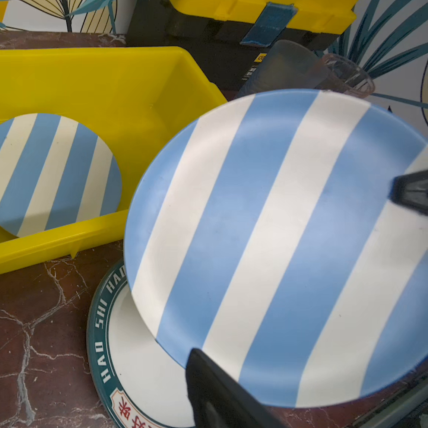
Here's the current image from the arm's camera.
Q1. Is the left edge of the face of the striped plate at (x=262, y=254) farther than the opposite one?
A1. no

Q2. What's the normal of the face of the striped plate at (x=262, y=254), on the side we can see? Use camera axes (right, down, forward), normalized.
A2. [0.27, 0.02, -0.96]

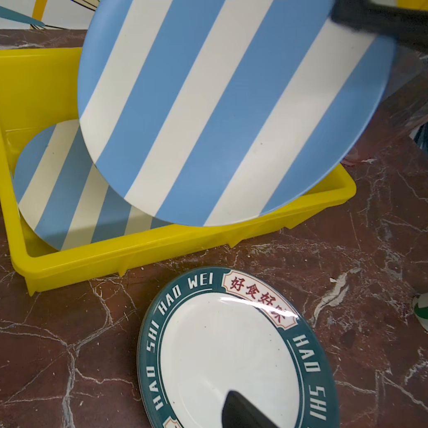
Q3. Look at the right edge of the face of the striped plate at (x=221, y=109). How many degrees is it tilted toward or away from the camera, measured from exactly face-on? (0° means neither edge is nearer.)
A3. away by 4°

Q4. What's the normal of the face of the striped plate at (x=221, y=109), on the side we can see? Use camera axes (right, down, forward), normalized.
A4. [0.06, 0.01, -1.00]

